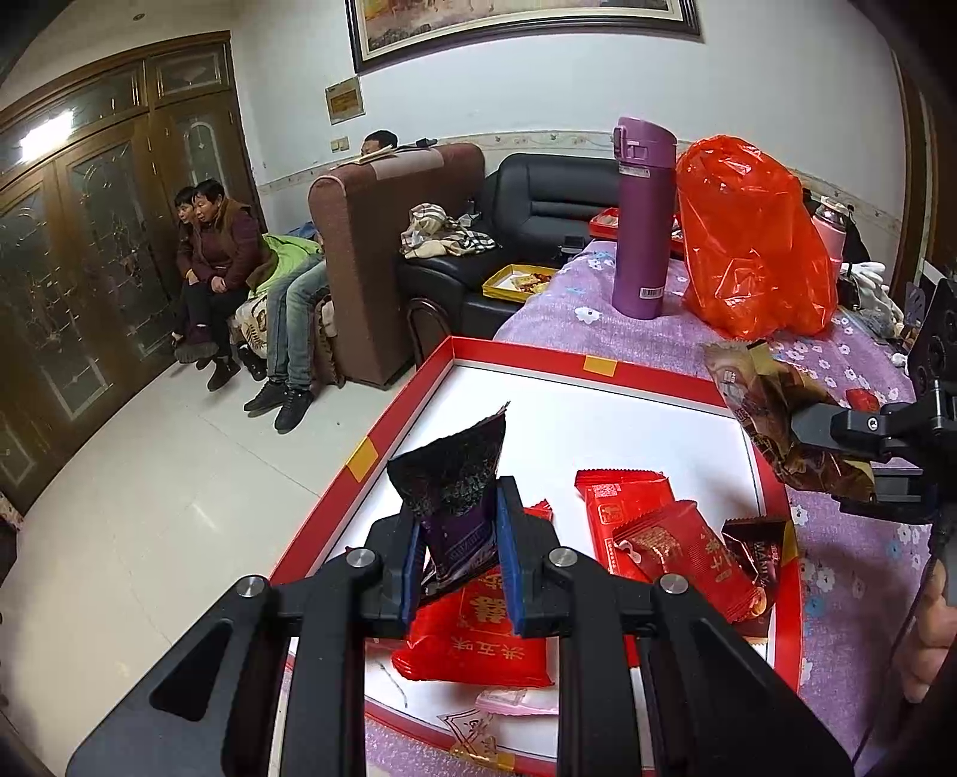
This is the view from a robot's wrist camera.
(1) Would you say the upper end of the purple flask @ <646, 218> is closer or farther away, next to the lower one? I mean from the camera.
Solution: closer
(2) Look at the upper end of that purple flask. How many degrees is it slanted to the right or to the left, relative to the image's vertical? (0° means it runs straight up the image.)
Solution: to the right by 4°
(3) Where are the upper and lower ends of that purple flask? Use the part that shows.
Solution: <648, 118> and <634, 318>
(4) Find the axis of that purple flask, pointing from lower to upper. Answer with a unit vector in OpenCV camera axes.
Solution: [-0.07, -0.78, -0.62]
